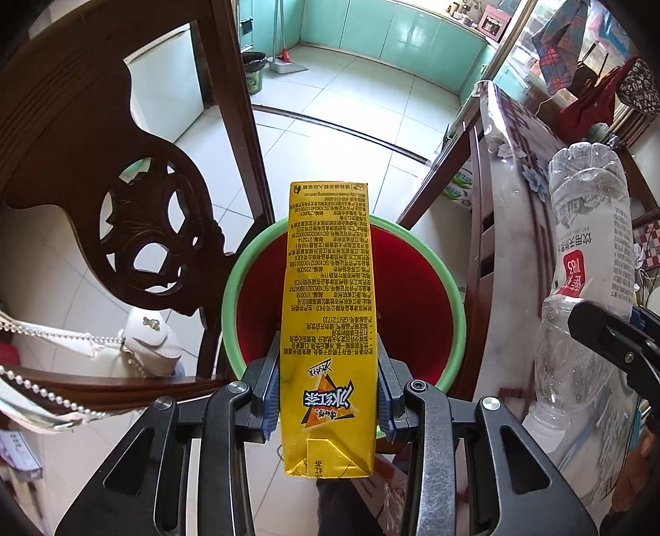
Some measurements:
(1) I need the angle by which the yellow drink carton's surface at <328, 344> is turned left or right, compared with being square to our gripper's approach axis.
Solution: Left by 3°
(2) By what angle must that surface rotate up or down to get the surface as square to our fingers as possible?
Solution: Turn it down by 31°
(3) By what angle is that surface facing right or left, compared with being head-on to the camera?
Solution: Left by 1°
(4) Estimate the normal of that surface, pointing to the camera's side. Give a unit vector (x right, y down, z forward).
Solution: (-0.01, -0.28, -0.96)
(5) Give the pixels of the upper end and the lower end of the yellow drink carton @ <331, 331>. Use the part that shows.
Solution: <332, 181> and <327, 480>
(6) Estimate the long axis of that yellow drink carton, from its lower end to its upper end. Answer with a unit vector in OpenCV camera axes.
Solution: (0.01, -0.96, 0.28)
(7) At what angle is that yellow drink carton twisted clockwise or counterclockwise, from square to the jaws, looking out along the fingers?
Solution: Clockwise by 1°
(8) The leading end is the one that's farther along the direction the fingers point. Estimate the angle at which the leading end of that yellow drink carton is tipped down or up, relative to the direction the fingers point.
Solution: Up by 59°
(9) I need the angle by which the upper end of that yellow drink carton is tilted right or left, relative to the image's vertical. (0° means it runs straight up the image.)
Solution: Right by 1°
